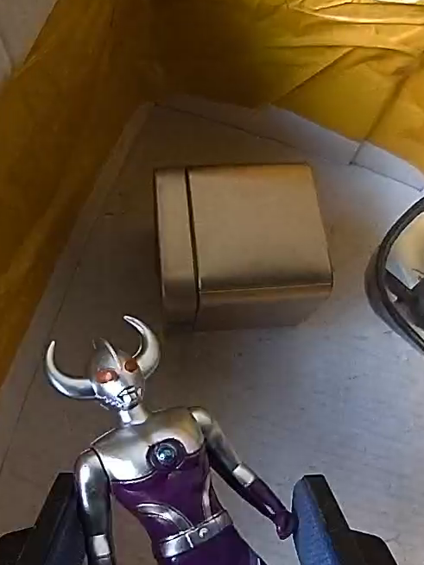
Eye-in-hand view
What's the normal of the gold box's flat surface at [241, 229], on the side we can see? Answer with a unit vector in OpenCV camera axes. x=0.08, y=-0.29, z=-0.95
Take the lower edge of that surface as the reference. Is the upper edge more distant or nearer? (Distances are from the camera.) More distant
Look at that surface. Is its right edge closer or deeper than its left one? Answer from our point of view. Deeper
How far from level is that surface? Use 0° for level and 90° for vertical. 2°
